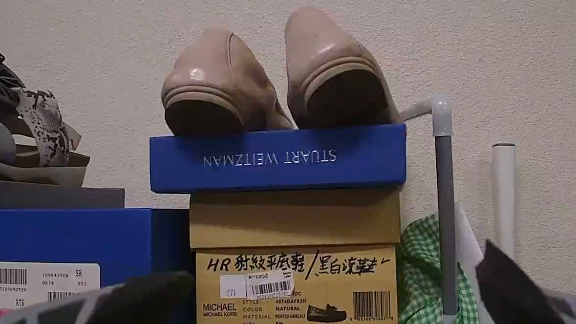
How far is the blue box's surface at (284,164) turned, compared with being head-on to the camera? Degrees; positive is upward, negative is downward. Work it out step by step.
Normal (right, down, forward): (-0.21, 0.06, -0.98)
Result: -4

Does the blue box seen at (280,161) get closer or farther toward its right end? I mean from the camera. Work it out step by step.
Ends: right (406,157); left (149,165)
Axis, left to right (right, down, forward): (0.98, -0.03, -0.21)
Result: Closer

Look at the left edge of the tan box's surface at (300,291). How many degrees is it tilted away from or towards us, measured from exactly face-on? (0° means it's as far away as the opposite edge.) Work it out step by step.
Normal (right, down, forward): (-0.11, -0.06, -0.99)
Result: 5 degrees away

